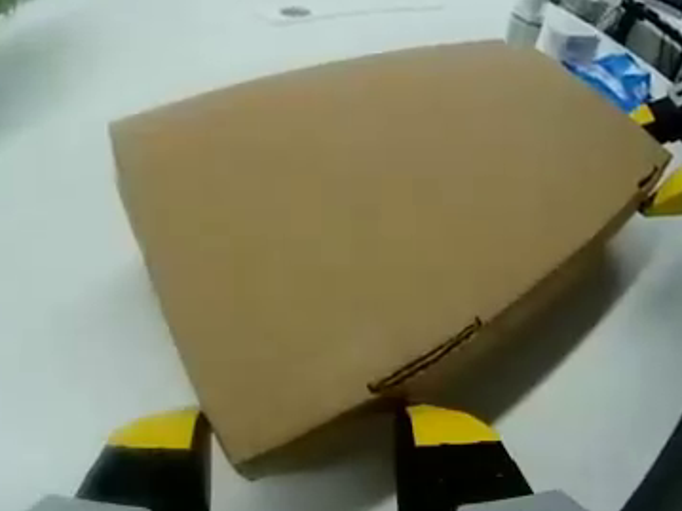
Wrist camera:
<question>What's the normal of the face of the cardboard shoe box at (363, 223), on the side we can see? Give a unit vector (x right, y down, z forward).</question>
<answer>(0.11, -0.56, -0.82)</answer>
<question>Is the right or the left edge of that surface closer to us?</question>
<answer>Left</answer>
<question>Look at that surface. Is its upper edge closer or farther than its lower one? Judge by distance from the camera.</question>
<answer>Farther</answer>
